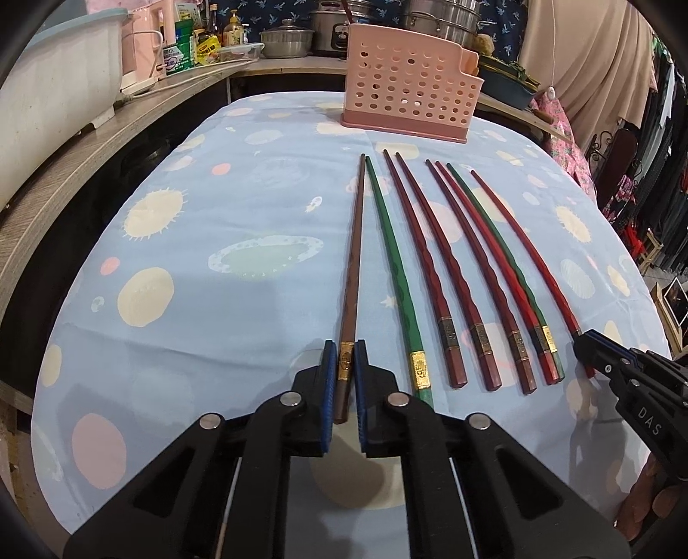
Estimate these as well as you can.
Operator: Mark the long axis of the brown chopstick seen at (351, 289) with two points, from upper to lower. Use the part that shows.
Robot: (362, 154) and (339, 424)
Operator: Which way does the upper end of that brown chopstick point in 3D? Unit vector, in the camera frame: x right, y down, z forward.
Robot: (0.09, -0.80, 0.60)
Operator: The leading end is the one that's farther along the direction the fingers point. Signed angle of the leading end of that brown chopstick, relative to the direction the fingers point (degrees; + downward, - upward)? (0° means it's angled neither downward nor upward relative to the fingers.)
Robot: -37
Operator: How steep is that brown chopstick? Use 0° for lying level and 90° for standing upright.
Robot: 0 degrees
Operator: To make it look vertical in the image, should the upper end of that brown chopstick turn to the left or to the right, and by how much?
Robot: turn it 5 degrees to the left
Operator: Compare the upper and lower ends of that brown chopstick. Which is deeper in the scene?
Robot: the upper end
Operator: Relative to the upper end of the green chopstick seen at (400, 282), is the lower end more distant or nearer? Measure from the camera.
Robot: nearer
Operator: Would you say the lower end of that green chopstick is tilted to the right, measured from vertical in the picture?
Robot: yes
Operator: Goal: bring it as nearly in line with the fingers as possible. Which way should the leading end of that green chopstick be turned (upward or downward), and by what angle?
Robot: turn it 38 degrees downward
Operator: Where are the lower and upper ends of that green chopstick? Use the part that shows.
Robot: (424, 408) and (366, 157)
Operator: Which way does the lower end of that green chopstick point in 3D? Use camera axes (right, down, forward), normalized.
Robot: (0.07, 0.80, -0.60)
